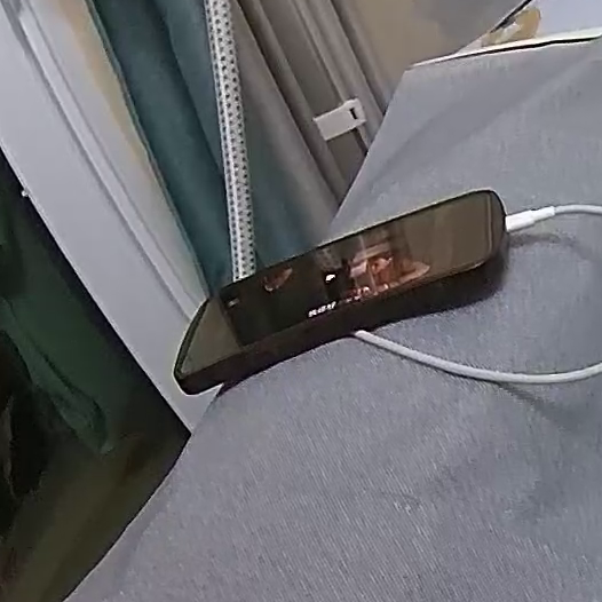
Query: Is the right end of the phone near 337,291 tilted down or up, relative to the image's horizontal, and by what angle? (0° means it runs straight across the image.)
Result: 23° up
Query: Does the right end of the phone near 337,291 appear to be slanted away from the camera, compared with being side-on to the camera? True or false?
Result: False
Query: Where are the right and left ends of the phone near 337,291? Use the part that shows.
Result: 509,226 and 172,367
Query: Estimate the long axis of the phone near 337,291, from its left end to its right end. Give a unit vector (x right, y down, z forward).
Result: (0.89, -0.34, -0.29)
